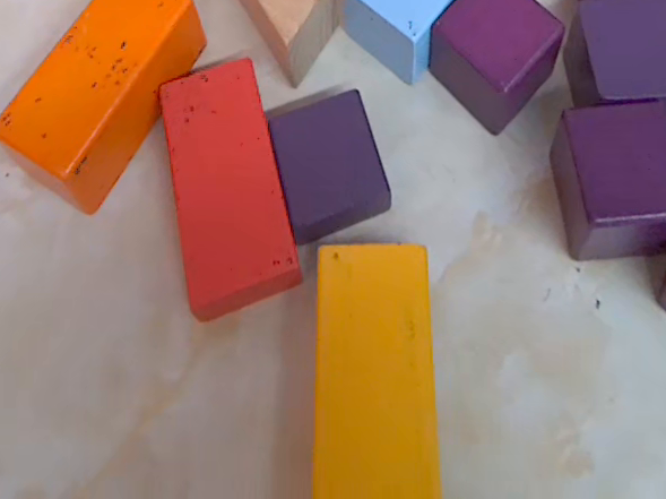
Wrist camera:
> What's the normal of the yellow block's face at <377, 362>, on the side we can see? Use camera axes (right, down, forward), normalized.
(-0.08, -0.28, -0.96)
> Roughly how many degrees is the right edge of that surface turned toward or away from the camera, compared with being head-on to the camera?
2 degrees toward.
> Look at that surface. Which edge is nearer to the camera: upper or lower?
Lower.
